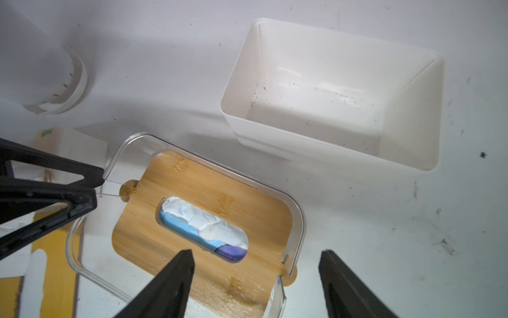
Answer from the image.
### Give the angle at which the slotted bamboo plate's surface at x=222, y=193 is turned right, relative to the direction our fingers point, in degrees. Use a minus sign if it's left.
-6

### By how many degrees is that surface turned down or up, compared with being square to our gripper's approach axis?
Up by 44°.

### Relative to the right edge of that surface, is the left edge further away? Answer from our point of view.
Yep.

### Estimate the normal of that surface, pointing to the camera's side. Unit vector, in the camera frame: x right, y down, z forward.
(-0.08, -0.29, -0.95)

